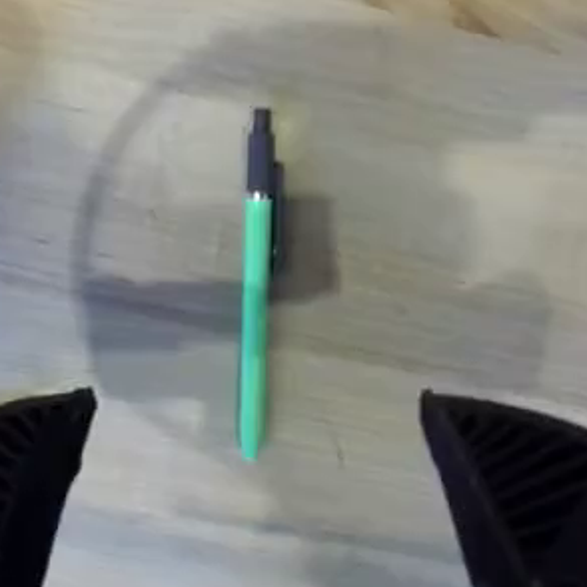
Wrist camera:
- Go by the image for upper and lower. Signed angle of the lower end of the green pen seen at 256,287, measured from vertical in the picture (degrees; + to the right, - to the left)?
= -3
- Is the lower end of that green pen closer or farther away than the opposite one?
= farther away
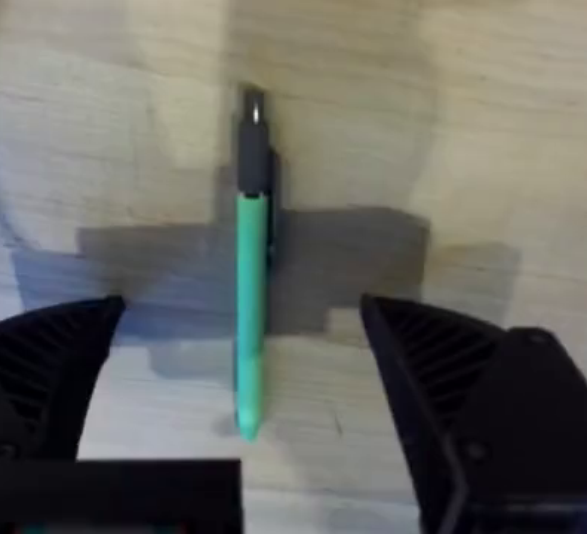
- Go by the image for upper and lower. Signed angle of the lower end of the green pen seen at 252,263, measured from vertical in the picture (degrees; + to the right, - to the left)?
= -2
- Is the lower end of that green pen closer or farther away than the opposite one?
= farther away
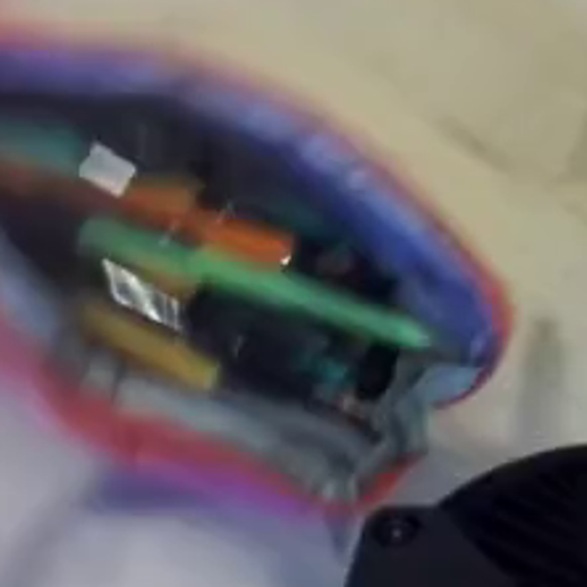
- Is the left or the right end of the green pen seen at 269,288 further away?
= right
